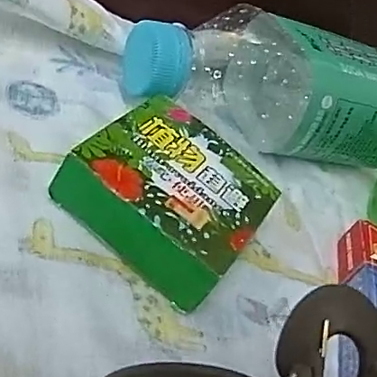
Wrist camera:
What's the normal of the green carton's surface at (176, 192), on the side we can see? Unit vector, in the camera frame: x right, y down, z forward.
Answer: x=0.47, y=-0.65, z=-0.60
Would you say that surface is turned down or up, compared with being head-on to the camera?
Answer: Up.
